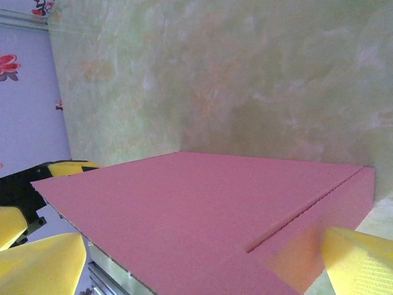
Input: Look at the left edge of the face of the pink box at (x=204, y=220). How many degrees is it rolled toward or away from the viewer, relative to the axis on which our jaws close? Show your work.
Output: Normal (right, down, forward): (-0.09, -0.99, -0.14)
Line between the fingertips: (1.00, -0.03, -0.02)
Result: away from the viewer by 3°
